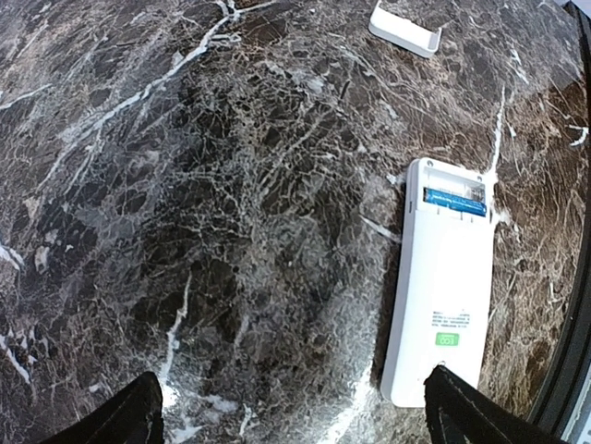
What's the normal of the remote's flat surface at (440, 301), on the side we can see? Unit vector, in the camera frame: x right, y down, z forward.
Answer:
(0.09, -0.24, -0.97)
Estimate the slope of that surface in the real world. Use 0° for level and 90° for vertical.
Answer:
1 degree
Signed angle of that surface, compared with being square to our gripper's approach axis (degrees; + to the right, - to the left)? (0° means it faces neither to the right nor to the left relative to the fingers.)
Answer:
6
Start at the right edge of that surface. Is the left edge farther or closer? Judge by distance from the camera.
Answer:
Closer
